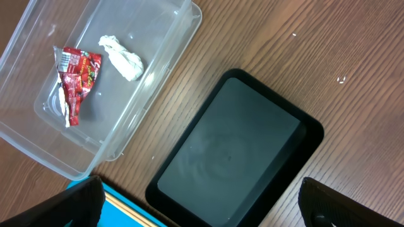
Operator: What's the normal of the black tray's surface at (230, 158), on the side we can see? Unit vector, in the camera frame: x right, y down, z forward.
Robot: [-0.07, 0.06, -1.00]
